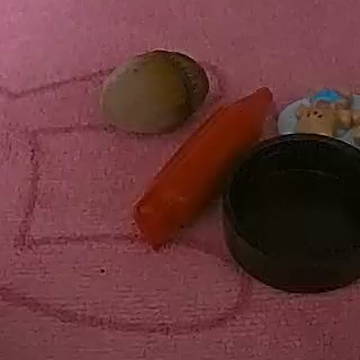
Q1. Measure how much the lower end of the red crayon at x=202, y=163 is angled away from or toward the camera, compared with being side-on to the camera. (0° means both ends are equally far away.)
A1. Toward the camera by 31 deg

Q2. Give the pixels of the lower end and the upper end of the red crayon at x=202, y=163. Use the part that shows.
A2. x=138, y=239 and x=267, y=87

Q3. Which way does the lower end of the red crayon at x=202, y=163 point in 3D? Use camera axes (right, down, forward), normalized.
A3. (-0.57, 0.67, -0.48)

